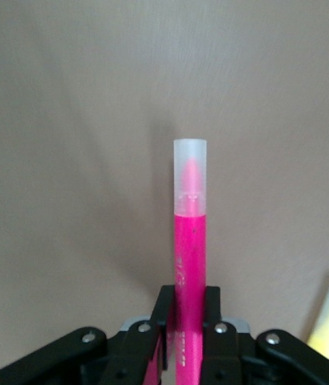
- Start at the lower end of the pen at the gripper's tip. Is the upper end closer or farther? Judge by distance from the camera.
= Closer.
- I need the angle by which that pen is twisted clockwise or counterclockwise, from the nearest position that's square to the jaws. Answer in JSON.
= {"direction": "clockwise", "degrees": 1}
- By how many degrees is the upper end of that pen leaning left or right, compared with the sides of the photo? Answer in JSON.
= {"direction": "none", "degrees": 0}
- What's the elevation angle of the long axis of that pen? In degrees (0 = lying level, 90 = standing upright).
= 1 degree.
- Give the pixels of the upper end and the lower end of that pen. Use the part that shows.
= 189,139 and 189,384
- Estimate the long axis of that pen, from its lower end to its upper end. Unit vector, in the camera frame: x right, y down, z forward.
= (-0.01, -1.00, -0.09)
